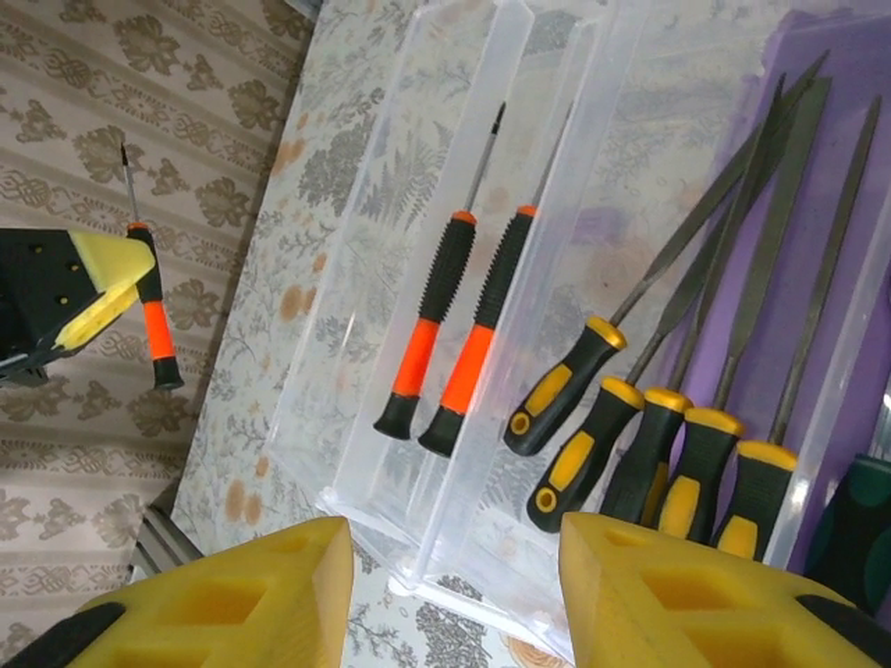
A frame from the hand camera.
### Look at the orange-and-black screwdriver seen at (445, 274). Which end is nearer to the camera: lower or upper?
Lower

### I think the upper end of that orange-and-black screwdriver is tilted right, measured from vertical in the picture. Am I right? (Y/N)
Y

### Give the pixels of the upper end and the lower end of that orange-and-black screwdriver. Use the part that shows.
(503, 103) and (390, 436)

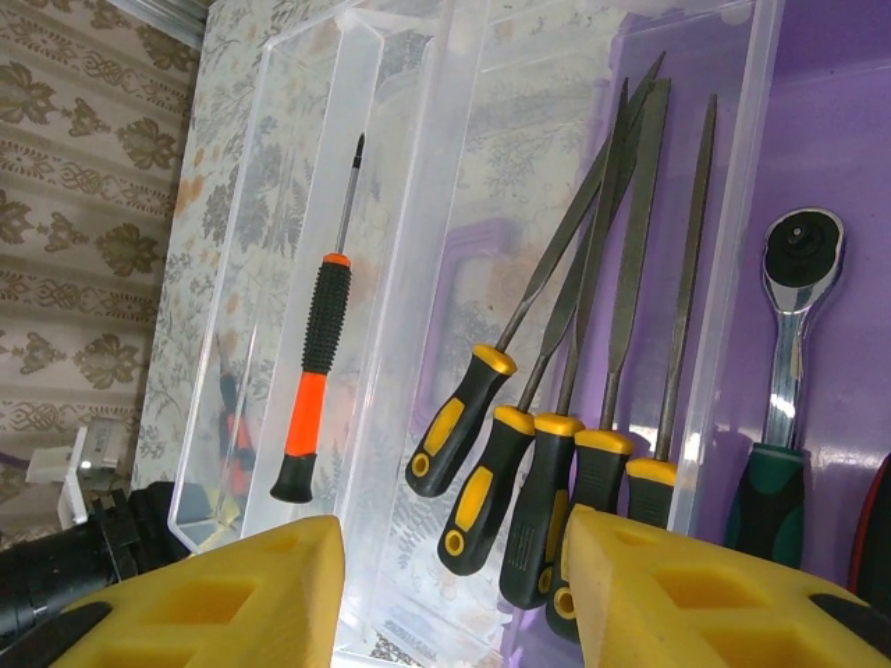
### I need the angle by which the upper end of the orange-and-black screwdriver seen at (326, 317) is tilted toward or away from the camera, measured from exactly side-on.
Away by 7°

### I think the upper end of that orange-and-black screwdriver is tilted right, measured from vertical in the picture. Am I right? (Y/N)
Y

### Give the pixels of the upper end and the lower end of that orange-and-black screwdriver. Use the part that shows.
(362, 133) and (290, 502)

